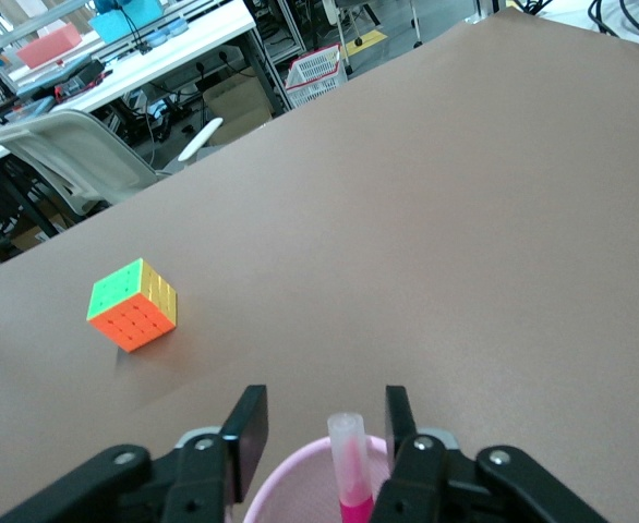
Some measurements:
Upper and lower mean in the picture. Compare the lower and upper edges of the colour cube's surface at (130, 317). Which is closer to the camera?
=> the upper edge
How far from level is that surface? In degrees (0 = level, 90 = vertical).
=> 90 degrees
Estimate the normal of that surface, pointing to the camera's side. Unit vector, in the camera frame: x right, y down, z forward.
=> x=0.28, y=0.56, z=-0.78
